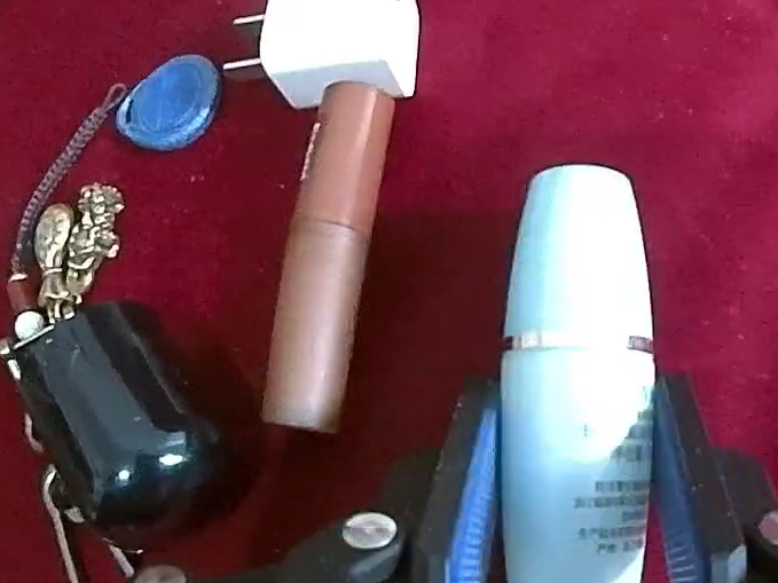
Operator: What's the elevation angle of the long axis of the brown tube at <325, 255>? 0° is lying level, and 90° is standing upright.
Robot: 3 degrees
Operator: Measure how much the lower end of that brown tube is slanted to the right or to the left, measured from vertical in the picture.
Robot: Left by 10 degrees
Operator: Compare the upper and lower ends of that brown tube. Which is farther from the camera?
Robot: Upper
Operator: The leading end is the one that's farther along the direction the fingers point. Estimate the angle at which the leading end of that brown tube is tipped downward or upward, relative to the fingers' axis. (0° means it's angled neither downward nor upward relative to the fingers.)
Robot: Up by 56 degrees
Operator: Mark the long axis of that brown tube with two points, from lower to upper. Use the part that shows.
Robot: <299, 428> and <361, 83>
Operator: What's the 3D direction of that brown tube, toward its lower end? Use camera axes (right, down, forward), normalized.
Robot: [-0.15, 0.97, -0.19]
